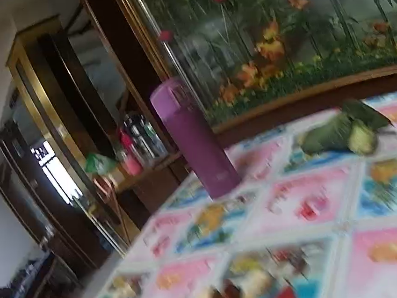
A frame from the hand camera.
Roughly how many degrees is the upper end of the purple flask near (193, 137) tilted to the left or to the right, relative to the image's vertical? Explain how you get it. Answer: Ends: upper (162, 82); lower (227, 193)
Result: To the left by 30 degrees
